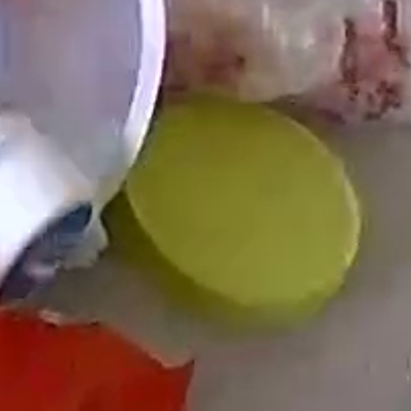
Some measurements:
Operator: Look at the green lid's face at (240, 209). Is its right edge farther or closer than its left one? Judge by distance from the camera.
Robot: Farther.
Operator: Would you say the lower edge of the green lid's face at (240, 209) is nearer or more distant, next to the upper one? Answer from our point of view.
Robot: Nearer.
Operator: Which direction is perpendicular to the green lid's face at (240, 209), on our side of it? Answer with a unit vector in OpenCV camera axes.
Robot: x=0.32, y=-0.57, z=-0.76
